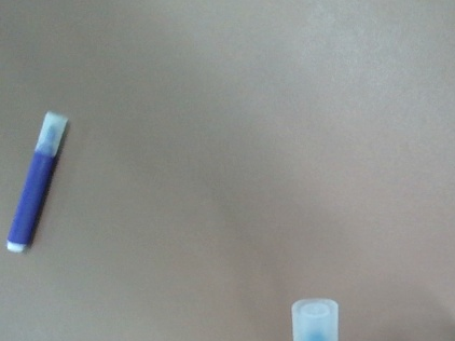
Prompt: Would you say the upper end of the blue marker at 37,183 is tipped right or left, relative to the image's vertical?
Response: Right

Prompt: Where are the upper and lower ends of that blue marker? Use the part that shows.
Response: 58,115 and 15,251

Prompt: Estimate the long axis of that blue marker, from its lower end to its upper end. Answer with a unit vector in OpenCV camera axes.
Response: (0.37, -0.93, -0.06)

